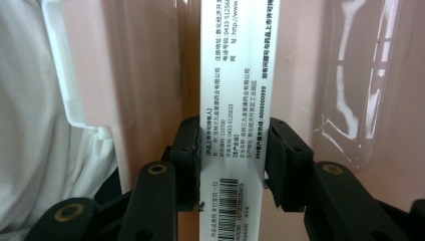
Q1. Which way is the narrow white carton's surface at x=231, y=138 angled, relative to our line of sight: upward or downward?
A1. Down

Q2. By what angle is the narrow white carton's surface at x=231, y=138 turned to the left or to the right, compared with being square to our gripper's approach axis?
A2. 3° left

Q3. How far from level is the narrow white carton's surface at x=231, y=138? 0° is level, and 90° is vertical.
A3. 2°

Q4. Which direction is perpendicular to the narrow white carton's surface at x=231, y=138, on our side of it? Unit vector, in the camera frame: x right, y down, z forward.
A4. x=-0.05, y=0.28, z=-0.96

